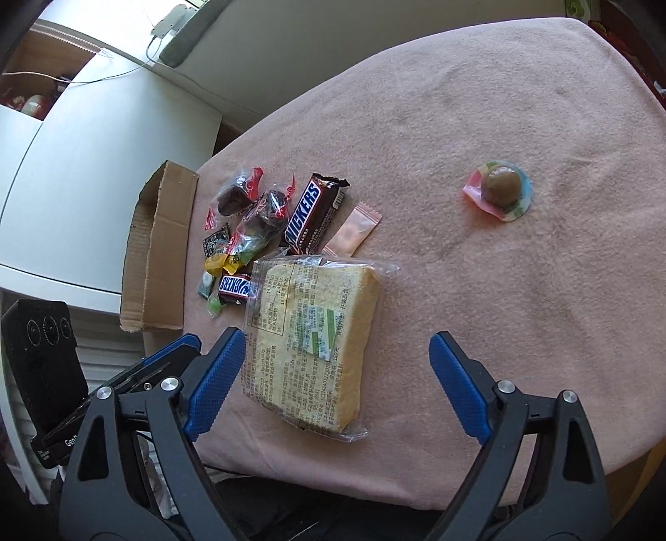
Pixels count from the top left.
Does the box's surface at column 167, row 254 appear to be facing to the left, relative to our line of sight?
no
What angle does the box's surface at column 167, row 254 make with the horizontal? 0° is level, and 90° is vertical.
84°
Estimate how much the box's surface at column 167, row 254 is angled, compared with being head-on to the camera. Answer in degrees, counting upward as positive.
13
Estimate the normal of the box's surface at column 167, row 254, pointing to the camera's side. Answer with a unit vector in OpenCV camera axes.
[0.90, -0.17, -0.41]
